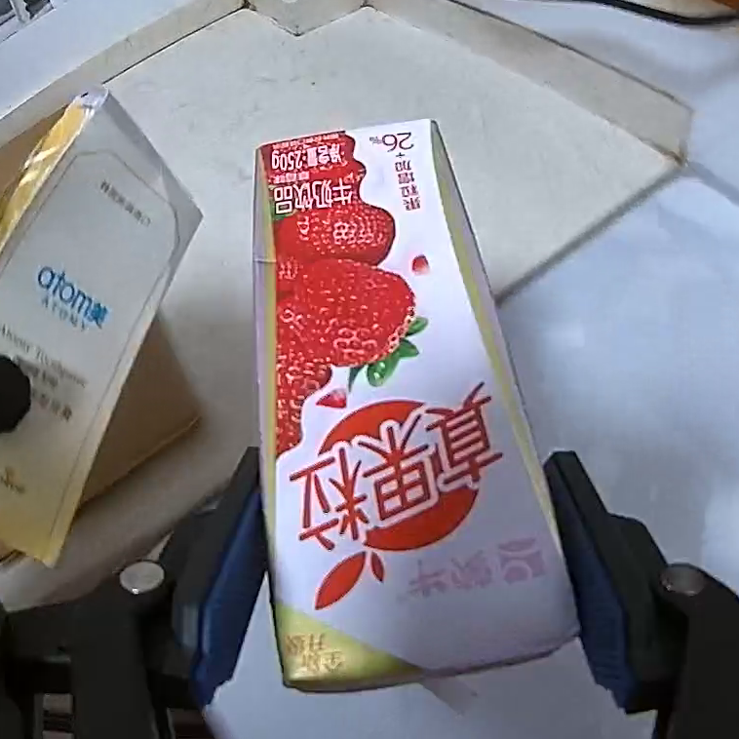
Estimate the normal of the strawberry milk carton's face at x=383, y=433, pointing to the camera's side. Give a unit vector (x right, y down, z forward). (-0.12, -0.49, -0.87)
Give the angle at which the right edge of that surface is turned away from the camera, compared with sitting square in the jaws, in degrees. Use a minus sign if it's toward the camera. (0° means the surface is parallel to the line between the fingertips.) -4
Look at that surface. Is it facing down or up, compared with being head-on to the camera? up
